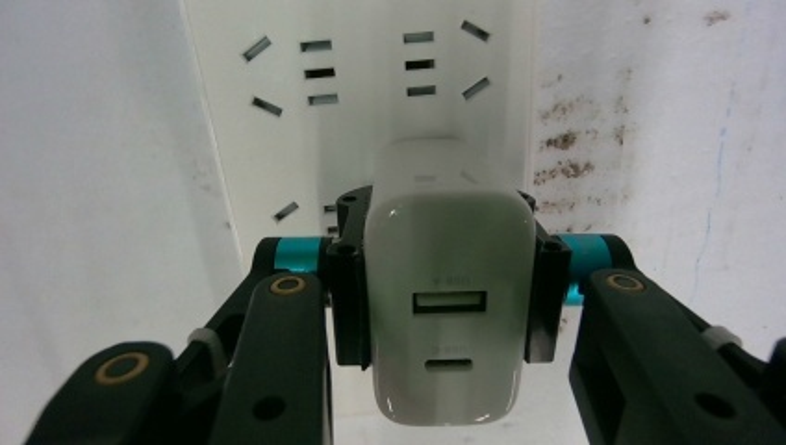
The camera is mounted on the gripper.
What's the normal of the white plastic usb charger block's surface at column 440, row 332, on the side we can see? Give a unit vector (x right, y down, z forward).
[0.03, 0.35, -0.94]
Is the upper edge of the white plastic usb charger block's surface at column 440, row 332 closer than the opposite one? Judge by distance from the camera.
yes
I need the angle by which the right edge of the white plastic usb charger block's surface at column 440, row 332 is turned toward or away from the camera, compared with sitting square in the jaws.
1 deg away
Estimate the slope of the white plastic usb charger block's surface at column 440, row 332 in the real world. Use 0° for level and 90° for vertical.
2 deg
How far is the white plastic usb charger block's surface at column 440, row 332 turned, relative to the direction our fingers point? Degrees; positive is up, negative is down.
-3
